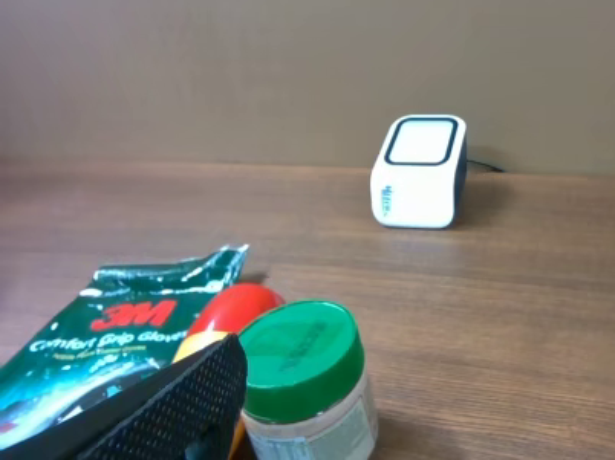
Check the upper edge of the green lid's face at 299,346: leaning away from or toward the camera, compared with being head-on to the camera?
away from the camera
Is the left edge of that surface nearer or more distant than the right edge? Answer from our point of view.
more distant
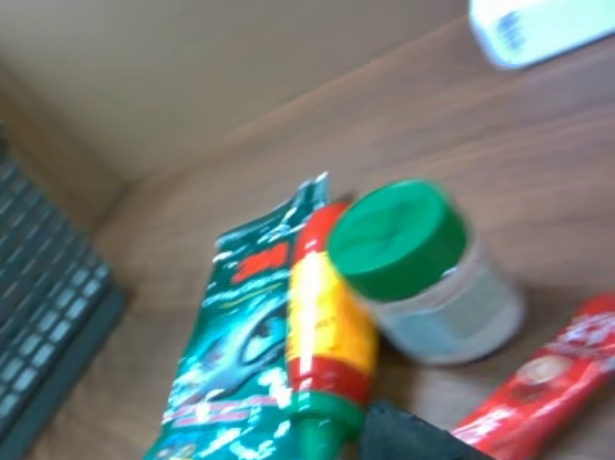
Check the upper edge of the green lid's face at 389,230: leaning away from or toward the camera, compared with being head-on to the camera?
away from the camera
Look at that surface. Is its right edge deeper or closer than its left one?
closer
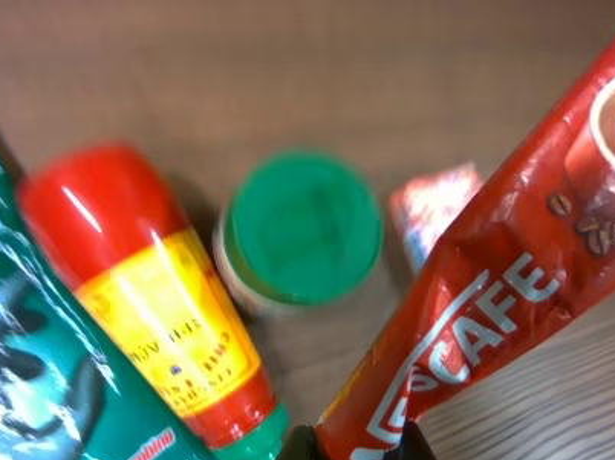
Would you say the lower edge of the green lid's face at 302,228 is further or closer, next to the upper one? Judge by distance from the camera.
closer
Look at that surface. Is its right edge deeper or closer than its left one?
deeper
